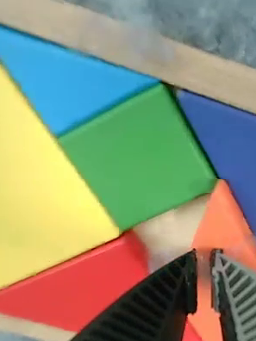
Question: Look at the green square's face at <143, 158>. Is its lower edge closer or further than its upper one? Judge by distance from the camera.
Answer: further

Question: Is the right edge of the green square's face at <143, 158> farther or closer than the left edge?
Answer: closer

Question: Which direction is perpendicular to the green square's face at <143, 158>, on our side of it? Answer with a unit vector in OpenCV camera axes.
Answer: x=-0.22, y=0.33, z=-0.92

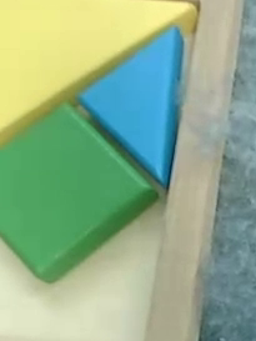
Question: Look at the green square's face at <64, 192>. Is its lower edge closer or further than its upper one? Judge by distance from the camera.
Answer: closer

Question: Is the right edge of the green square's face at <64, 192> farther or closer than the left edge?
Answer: closer

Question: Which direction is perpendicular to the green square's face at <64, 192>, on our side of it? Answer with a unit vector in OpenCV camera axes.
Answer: x=-0.36, y=-0.42, z=-0.83

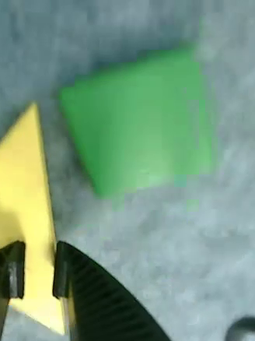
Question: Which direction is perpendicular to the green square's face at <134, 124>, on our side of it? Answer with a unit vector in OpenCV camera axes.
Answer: x=0.12, y=0.51, z=-0.85

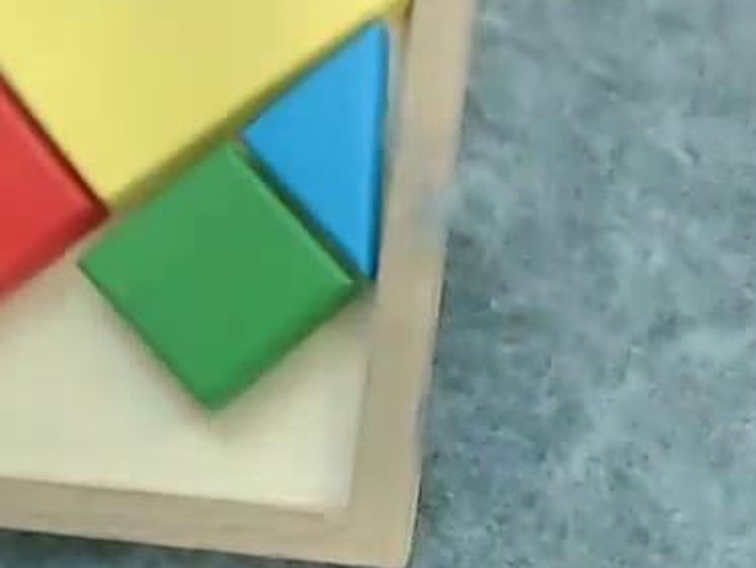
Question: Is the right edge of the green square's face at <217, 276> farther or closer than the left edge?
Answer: closer

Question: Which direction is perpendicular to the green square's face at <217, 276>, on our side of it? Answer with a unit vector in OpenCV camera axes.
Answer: x=-0.24, y=-0.21, z=-0.95

